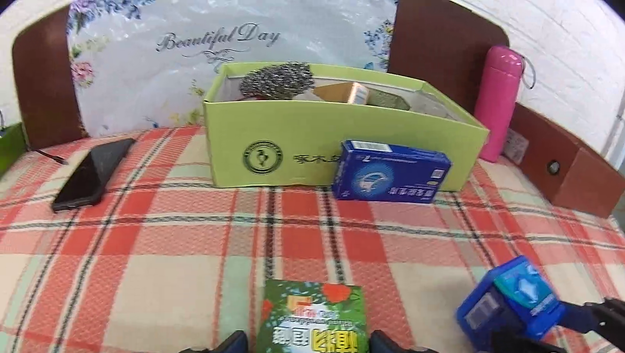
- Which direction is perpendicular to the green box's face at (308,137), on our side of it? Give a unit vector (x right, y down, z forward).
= (0.15, 0.58, -0.80)
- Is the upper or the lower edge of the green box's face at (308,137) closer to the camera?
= upper
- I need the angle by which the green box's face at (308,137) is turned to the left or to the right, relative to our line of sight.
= 9 deg right
